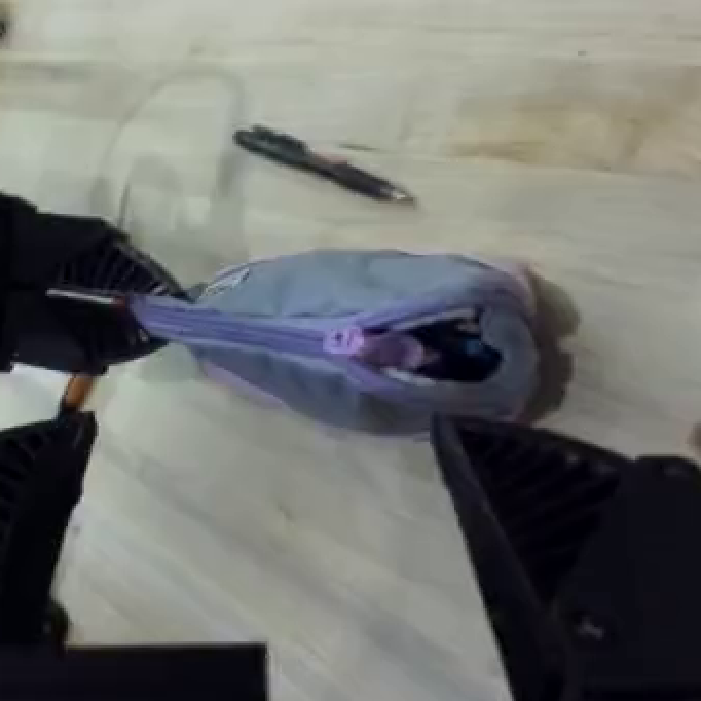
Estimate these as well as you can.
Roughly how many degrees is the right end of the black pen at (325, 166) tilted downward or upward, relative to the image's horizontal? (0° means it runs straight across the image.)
22 deg down
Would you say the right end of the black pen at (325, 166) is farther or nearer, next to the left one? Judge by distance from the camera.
Nearer
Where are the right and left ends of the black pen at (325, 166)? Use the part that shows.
(413, 203) and (237, 130)
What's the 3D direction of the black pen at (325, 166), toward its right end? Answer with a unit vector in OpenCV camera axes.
[0.69, 0.44, -0.58]
